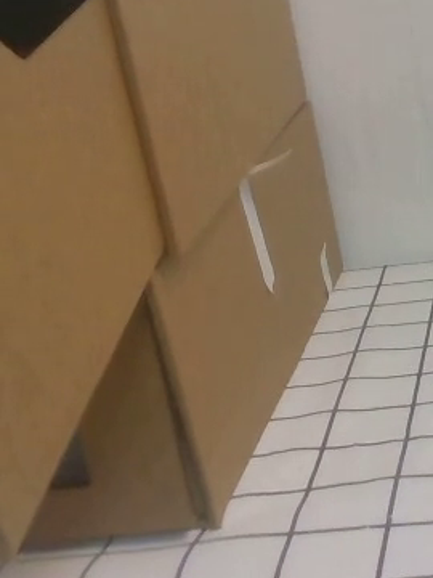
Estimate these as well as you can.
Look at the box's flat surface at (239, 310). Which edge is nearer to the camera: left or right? the left edge
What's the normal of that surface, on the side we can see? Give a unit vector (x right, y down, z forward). x=0.94, y=-0.05, z=-0.34
